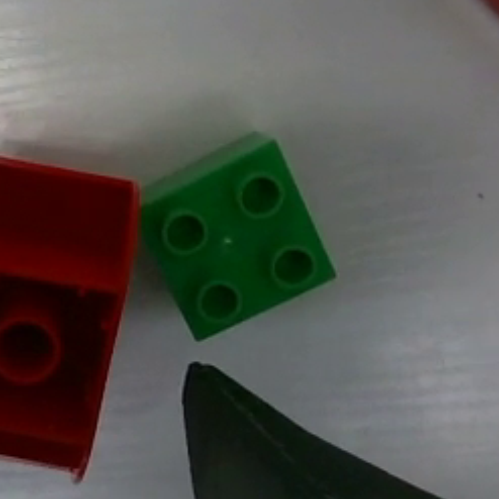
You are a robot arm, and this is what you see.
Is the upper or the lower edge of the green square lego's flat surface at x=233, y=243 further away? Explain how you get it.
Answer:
Normal (right, down, forward): x=0.19, y=0.20, z=-0.96
Result: lower
